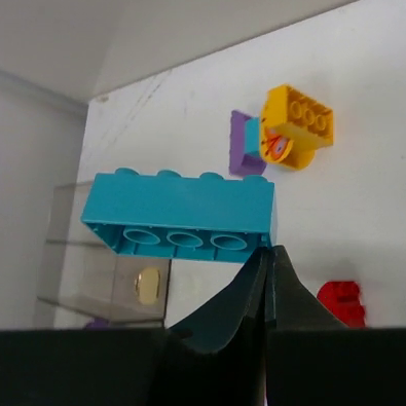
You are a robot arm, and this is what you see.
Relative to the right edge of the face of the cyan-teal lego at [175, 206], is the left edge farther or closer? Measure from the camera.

farther

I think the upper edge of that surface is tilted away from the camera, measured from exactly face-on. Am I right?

yes

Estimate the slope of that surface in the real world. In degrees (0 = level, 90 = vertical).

44°

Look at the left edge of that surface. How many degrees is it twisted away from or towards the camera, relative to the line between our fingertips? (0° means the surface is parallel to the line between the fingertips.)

towards by 2°

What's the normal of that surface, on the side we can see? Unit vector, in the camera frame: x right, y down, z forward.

x=-0.15, y=-0.49, z=-0.86

